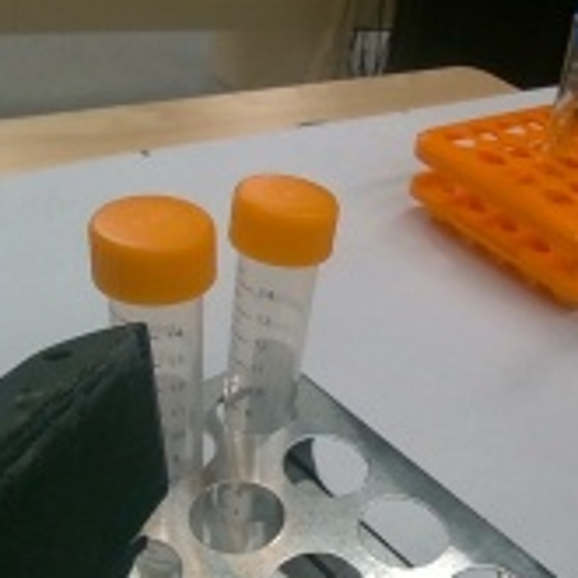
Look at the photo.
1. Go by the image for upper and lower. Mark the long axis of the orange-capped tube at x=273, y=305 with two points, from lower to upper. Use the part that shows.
x=255, y=434 and x=291, y=176
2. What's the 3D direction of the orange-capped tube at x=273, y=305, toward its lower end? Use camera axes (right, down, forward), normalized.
(-0.13, 0.85, 0.52)
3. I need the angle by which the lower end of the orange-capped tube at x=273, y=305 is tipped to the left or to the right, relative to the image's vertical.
left by 8 deg
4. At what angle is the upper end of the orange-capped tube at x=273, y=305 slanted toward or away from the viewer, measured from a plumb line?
away by 3 deg
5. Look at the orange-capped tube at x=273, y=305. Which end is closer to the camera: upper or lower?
upper
